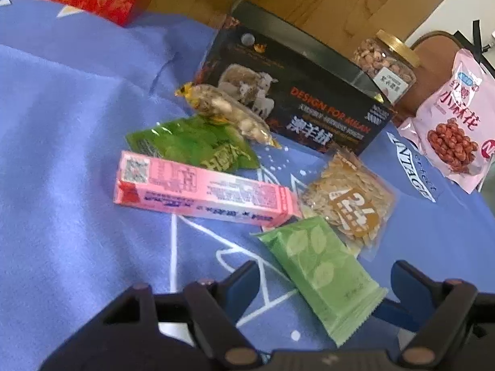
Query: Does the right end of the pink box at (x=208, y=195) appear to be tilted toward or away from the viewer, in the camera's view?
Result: Away from the viewer
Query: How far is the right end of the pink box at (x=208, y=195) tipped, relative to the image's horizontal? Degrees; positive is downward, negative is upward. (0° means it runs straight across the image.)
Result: 11
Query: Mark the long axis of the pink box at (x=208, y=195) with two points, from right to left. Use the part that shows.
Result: (x=301, y=212) and (x=116, y=176)
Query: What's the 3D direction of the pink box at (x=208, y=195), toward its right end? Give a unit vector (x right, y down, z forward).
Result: (0.88, 0.19, 0.44)
